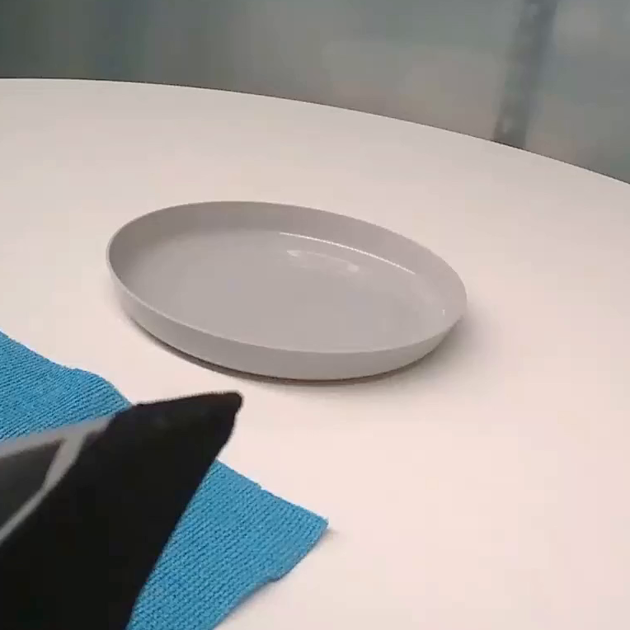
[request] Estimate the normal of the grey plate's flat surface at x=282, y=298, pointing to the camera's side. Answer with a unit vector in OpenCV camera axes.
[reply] (0.13, -0.87, -0.47)
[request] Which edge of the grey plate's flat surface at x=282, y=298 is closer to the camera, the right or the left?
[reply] left
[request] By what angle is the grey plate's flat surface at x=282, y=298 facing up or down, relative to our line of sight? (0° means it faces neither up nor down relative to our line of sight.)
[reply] 63 deg up
